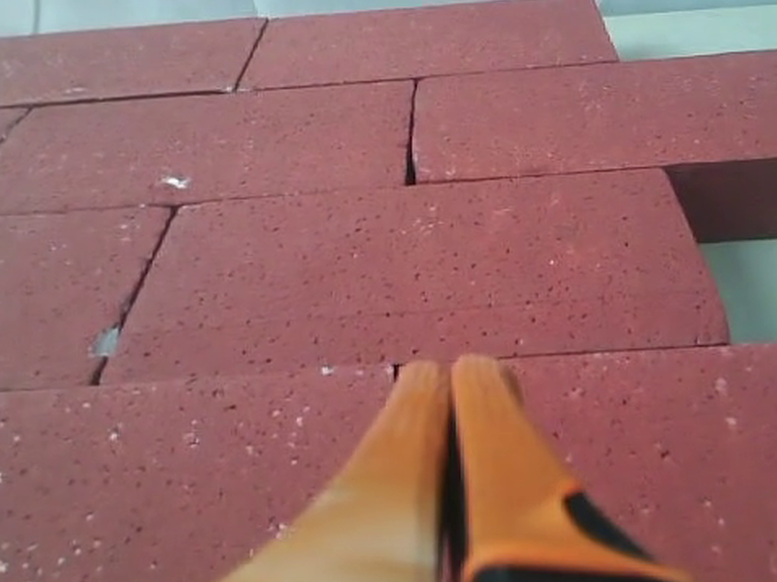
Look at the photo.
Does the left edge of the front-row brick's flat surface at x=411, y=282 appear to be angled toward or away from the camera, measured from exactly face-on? away from the camera
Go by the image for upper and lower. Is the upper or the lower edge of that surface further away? the upper edge
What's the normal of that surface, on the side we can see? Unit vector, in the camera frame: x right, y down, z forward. x=-0.13, y=-0.75, z=-0.65
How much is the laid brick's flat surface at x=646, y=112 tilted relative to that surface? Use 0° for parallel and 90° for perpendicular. 0 degrees
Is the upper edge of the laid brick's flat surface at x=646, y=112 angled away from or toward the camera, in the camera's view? away from the camera
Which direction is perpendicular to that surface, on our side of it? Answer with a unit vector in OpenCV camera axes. x=-0.13, y=-0.75, z=-0.65
